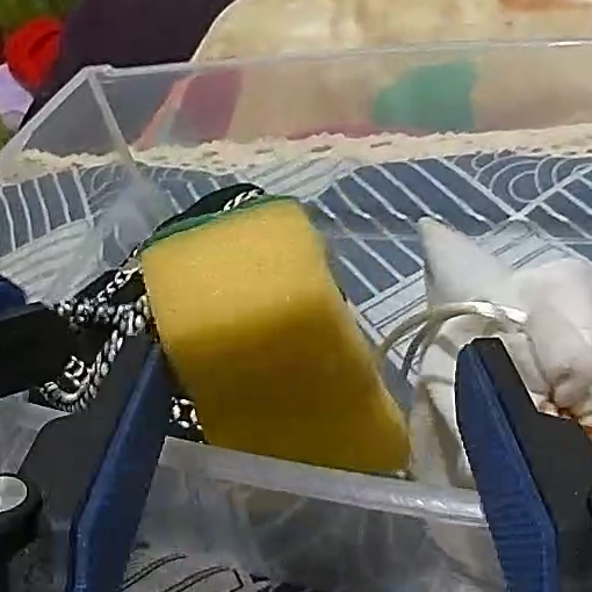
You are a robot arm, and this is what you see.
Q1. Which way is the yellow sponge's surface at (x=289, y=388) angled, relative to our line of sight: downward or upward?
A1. Down.

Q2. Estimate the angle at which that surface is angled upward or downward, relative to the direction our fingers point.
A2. 10 degrees down.

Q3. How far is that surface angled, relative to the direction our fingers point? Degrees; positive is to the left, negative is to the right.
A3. -9

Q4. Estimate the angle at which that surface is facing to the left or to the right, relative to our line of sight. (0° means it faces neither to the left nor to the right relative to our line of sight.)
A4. 11 degrees right.

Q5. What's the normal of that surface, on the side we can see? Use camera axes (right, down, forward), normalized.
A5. (0.15, 0.55, -0.82)

